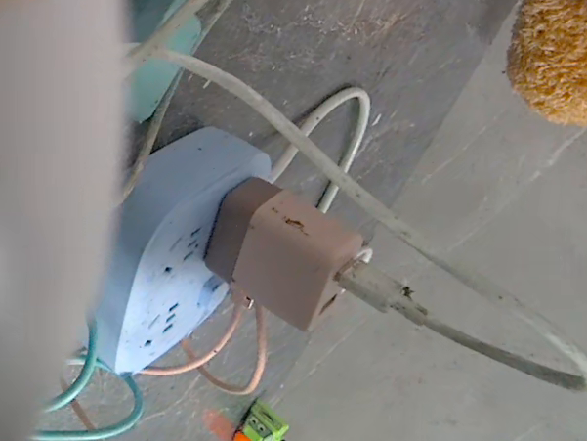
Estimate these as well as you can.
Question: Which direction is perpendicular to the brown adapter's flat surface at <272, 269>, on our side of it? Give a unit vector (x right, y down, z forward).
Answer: (-0.42, 0.31, -0.85)

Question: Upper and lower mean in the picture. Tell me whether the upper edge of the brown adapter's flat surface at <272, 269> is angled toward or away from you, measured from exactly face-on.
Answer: Toward me

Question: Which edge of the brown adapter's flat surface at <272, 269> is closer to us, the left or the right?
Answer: The right edge

